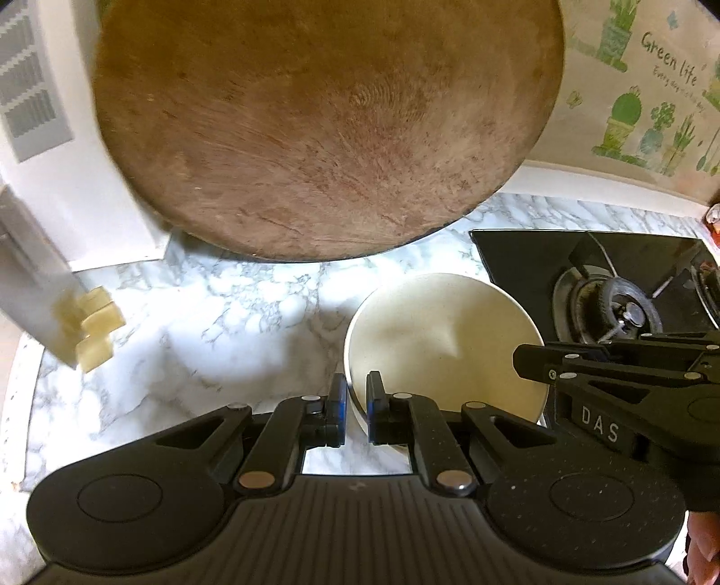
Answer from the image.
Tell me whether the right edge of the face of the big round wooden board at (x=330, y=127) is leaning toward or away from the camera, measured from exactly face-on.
away from the camera
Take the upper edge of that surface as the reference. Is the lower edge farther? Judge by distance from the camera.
yes
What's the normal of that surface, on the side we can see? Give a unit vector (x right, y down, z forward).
(0.20, 0.83, -0.53)
